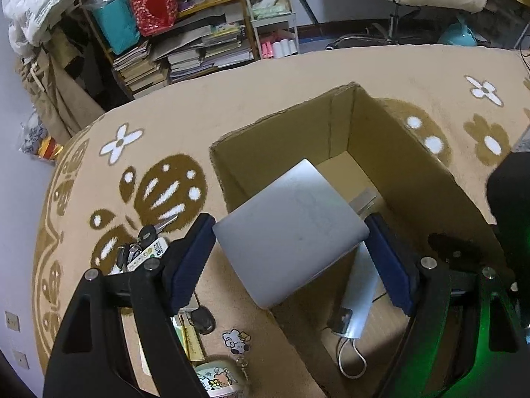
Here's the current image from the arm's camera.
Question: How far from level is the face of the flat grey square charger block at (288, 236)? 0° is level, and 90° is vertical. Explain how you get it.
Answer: Normal (right, down, forward): (-0.24, -0.25, -0.94)
Up: (-0.20, -0.42, -0.89)
Result: 10 degrees

